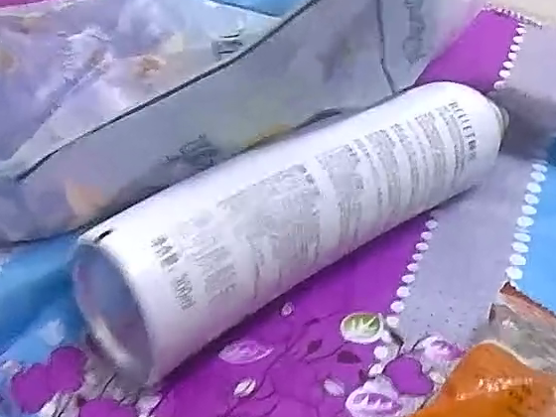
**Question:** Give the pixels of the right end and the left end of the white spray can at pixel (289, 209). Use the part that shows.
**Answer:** (506, 115) and (89, 333)

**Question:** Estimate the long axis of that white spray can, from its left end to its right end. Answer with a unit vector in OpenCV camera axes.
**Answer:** x=0.74, y=-0.34, z=0.58

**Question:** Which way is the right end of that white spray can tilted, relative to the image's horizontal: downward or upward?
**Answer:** Upward.

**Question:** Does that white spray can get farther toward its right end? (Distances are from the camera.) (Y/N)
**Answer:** Y

